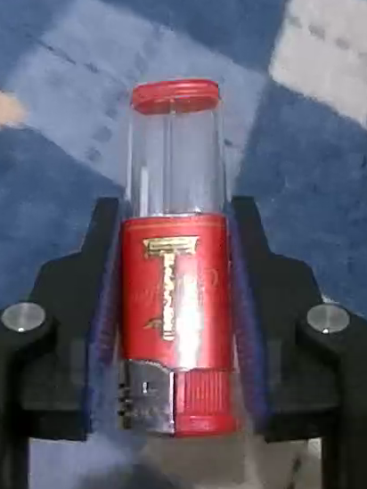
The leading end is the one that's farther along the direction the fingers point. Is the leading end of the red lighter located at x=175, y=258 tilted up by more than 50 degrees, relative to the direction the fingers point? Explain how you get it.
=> Ends: upper x=171, y=78; lower x=177, y=436
Axis, lower to upper (right, down, forward): x=-0.02, y=-0.95, z=0.31
Fingers: x=-0.04, y=-0.54, z=0.84
Result: nope
